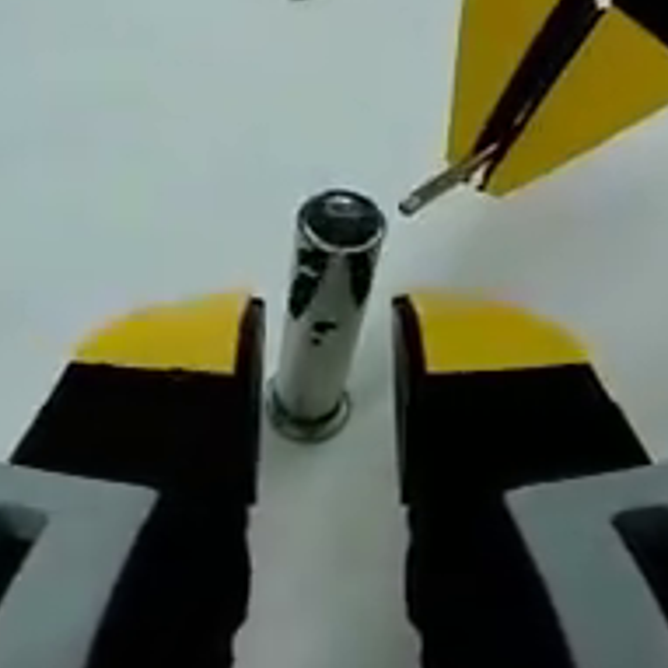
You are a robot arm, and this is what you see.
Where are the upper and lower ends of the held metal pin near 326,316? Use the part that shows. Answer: 349,189 and 301,442
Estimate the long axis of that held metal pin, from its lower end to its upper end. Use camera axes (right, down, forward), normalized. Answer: x=0.13, y=-0.64, z=-0.76
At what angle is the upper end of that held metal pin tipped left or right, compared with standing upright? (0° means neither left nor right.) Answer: 0 degrees
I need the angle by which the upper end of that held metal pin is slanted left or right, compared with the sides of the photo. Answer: 11 degrees right
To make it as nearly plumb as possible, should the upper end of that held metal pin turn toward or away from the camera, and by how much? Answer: turn it 7 degrees toward the camera
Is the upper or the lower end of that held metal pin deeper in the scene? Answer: the lower end
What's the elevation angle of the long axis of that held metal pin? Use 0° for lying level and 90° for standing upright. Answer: 83 degrees
